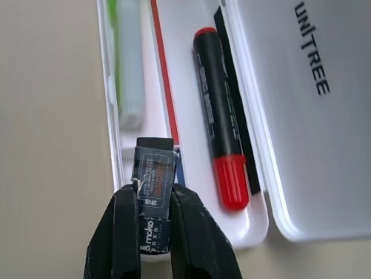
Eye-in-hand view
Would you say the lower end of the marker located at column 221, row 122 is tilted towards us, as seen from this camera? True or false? True
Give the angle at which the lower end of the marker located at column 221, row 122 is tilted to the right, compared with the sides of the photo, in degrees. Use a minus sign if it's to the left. 10
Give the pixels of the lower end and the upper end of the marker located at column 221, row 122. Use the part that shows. column 237, row 211 and column 203, row 28
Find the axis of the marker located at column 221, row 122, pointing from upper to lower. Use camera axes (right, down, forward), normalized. (0.15, 0.93, -0.35)
